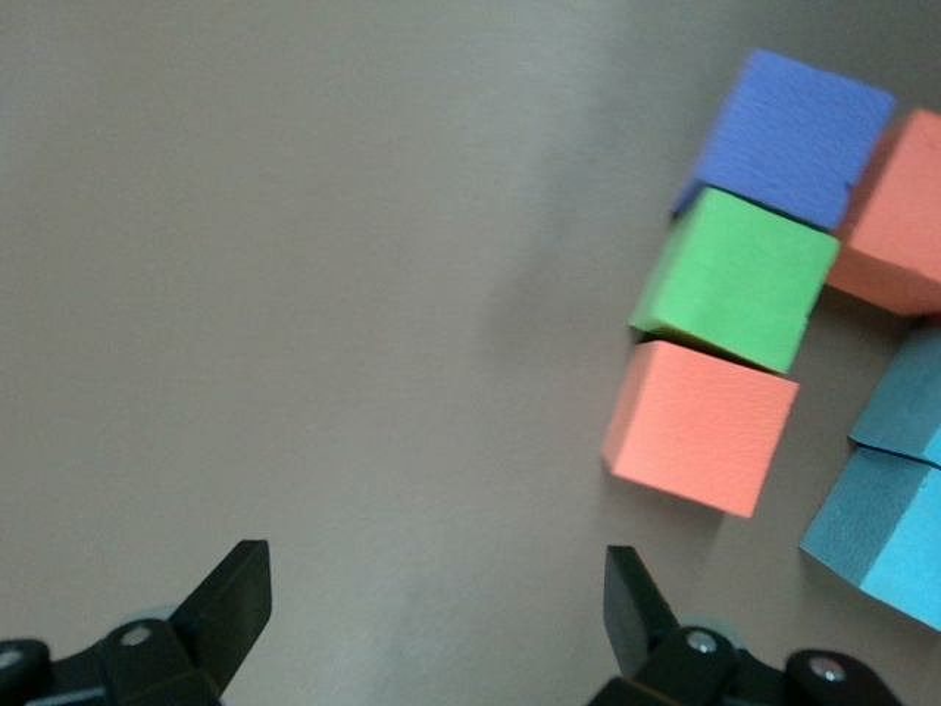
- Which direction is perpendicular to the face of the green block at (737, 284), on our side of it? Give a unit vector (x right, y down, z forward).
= (-0.14, -0.03, -0.99)
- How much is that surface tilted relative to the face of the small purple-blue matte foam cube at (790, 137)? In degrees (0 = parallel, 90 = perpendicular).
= 0°
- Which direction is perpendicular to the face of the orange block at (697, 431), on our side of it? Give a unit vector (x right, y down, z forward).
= (-0.15, 0.00, -0.99)
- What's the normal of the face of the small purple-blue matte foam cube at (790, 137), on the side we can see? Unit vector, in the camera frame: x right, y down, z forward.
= (-0.14, -0.03, -0.99)
